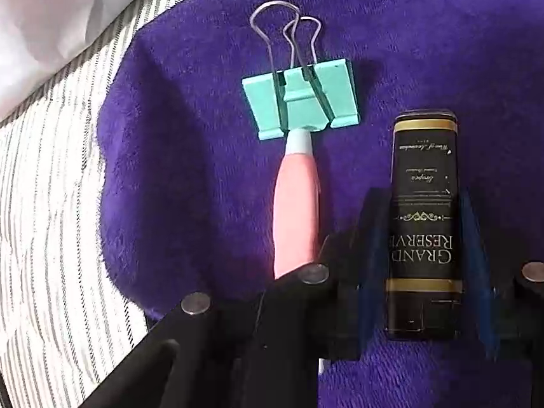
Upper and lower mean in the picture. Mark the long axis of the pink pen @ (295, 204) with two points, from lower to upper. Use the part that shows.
(294, 280) and (299, 128)

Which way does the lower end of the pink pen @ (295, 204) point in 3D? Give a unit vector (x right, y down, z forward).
[-0.08, 0.95, -0.29]

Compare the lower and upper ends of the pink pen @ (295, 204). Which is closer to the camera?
Lower

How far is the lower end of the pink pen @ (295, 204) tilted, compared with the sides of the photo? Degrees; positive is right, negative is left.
-2

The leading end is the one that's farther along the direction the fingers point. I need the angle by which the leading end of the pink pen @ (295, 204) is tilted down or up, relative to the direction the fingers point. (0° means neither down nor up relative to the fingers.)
42 degrees up

